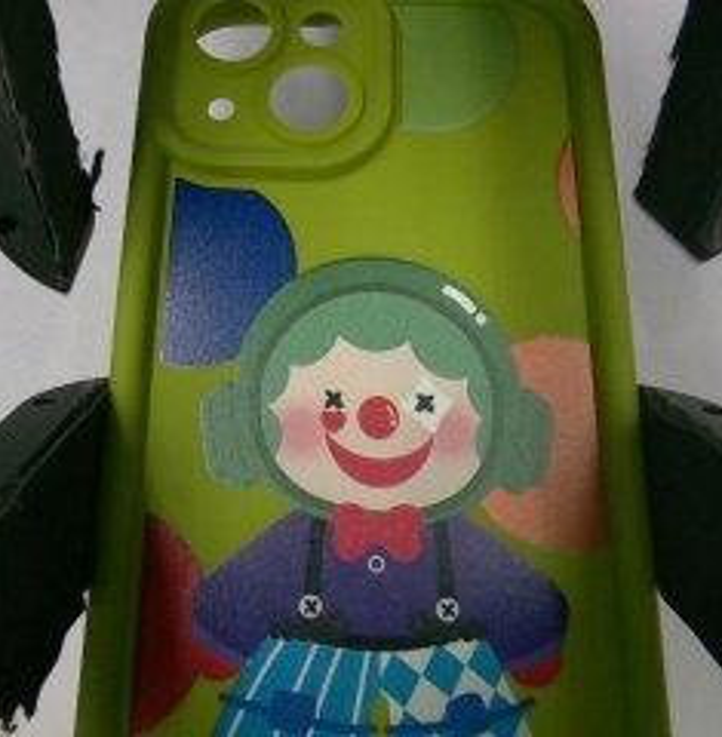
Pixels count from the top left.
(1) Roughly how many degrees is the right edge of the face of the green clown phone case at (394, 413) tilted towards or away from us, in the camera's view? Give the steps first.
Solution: Normal (right, down, forward): (0.07, -0.24, -0.97)
Result: Away from us by 7 degrees
